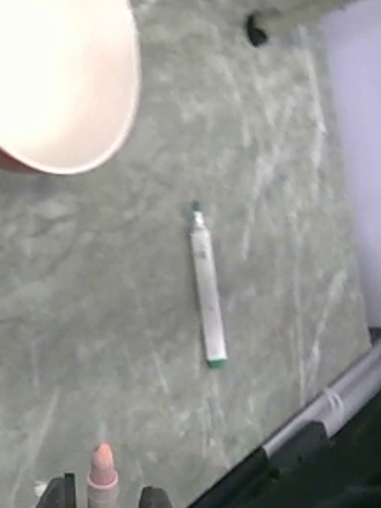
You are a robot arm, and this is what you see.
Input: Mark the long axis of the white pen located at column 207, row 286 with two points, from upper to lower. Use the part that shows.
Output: column 196, row 202 and column 218, row 366
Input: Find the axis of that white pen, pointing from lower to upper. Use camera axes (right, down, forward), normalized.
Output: (-0.15, -0.99, 0.02)
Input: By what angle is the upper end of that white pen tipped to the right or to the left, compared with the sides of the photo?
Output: Left by 8 degrees.
